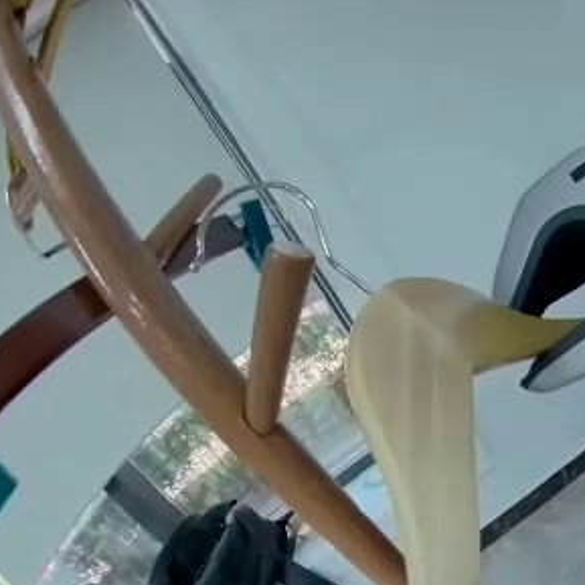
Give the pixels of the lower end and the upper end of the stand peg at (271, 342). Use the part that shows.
(259, 436) and (292, 245)
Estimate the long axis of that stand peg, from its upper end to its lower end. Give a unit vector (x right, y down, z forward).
[-0.22, 0.88, 0.42]
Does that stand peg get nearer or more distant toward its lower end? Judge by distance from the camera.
more distant
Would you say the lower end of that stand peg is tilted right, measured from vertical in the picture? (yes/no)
no
